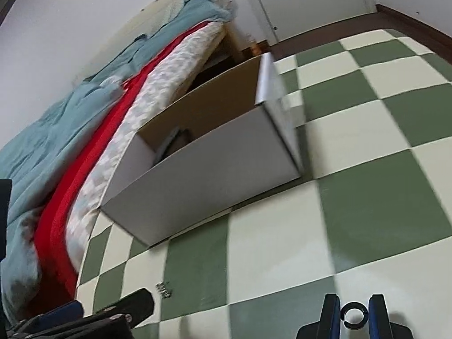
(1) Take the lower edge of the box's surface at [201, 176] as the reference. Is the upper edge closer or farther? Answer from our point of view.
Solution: Closer
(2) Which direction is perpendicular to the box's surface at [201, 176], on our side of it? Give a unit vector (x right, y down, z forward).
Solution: [-0.07, 0.63, -0.77]
